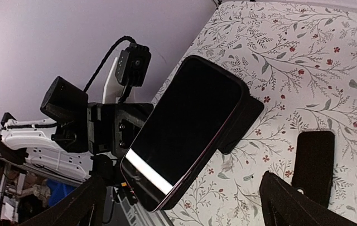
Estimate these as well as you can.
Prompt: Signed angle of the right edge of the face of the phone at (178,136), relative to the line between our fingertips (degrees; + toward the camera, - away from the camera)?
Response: 36

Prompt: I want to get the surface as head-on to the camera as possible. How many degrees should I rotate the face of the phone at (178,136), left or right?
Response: Turn it 37 degrees right

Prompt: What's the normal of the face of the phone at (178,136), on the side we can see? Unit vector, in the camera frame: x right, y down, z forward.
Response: x=-0.60, y=-0.19, z=-0.78

